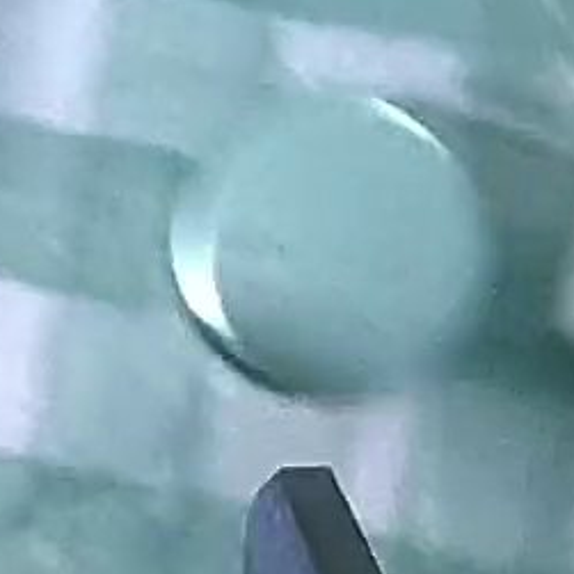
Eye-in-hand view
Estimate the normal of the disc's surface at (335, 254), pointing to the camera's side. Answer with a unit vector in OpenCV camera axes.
x=0.06, y=-0.07, z=-1.00
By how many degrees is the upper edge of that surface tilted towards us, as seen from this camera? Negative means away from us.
-5
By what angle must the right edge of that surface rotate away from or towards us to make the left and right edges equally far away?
Turn it 5 degrees towards us.
